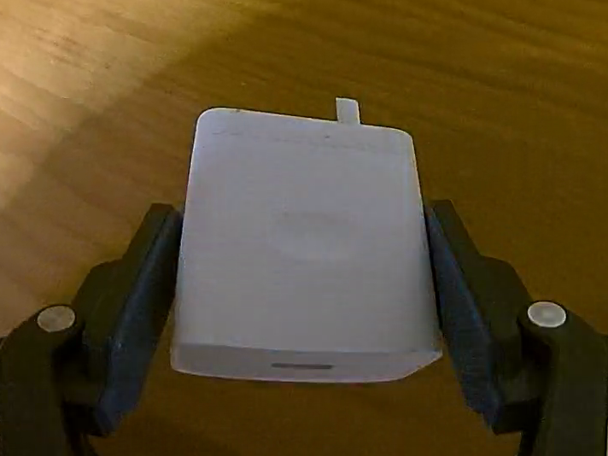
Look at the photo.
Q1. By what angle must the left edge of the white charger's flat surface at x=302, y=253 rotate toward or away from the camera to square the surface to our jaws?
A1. turn it away from the camera by 5 deg

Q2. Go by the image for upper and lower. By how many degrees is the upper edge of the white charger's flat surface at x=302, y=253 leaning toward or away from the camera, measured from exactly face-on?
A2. away by 18 deg

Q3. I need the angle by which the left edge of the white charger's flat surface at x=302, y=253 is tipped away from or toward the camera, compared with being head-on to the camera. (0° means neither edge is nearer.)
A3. toward by 5 deg

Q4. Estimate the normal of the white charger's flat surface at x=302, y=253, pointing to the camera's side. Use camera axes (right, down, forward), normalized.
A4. [0.09, -0.36, -0.93]

